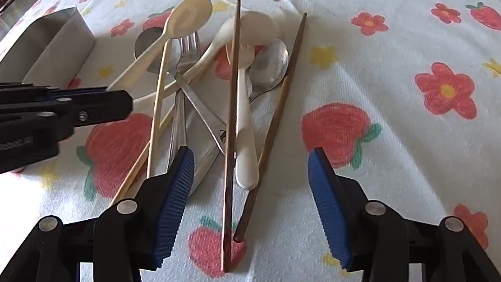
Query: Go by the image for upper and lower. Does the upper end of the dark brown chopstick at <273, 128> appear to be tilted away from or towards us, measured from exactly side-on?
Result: away
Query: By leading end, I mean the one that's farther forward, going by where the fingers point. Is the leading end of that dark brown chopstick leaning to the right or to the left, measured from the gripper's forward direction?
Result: right
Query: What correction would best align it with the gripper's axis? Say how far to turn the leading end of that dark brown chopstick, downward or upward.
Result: turn it down by 37 deg
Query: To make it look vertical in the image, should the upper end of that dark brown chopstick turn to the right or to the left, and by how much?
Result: turn it left by 17 deg
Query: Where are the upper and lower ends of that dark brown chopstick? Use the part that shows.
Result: <306, 13> and <237, 242>
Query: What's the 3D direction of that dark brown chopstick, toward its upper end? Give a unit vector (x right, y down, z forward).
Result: [0.29, -0.86, 0.43]
